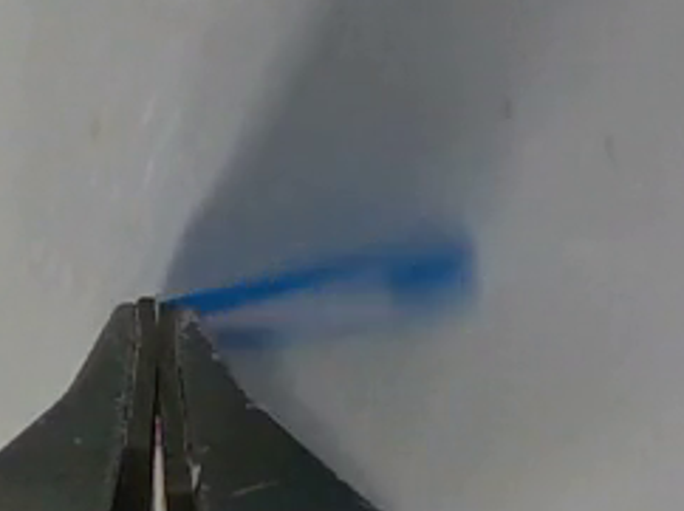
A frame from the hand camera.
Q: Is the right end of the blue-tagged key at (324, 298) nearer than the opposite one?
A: Yes.
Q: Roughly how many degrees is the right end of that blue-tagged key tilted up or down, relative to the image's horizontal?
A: Up by 12 degrees.
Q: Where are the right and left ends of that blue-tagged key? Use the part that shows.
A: (476, 266) and (176, 329)
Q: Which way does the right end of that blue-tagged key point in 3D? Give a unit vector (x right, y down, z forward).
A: x=0.96, y=-0.22, z=-0.15
